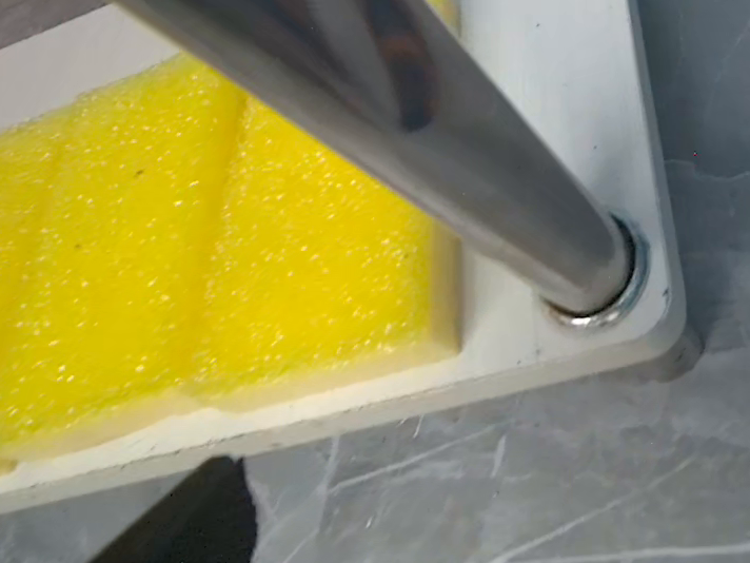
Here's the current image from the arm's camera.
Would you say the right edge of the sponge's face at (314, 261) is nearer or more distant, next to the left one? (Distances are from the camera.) nearer
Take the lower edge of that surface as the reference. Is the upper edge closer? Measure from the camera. no
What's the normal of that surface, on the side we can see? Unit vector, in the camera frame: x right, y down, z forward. x=-0.57, y=-0.32, z=-0.76
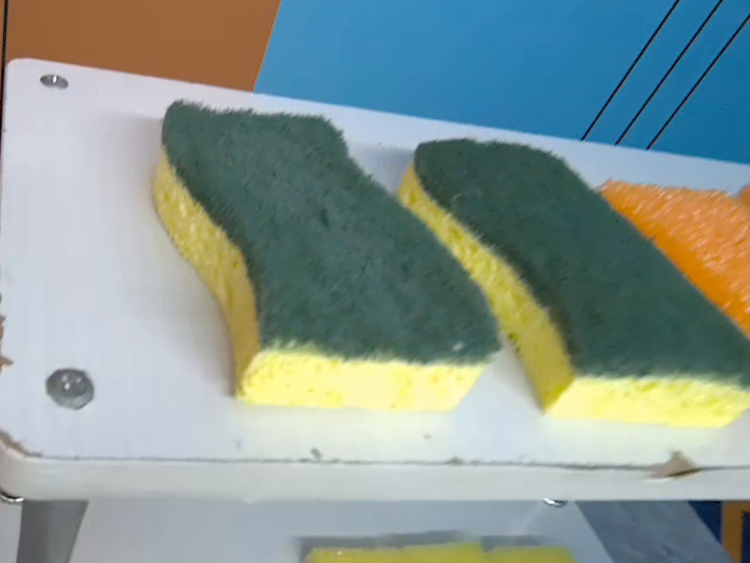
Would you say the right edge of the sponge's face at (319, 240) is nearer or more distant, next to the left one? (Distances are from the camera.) more distant
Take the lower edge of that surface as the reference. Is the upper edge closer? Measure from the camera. no
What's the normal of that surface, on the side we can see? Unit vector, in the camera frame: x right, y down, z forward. x=0.39, y=-0.76, z=-0.52
